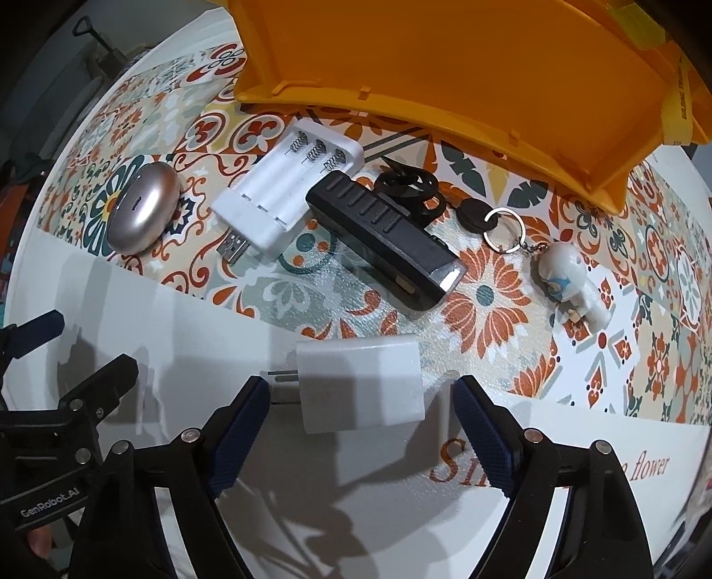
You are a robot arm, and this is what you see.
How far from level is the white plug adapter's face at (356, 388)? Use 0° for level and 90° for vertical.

1 degree

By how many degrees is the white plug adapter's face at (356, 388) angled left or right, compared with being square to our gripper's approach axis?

0 degrees

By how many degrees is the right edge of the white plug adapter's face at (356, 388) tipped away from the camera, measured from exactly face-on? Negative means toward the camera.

-1

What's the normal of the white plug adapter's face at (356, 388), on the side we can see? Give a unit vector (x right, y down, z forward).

(-0.02, -0.23, -0.97)

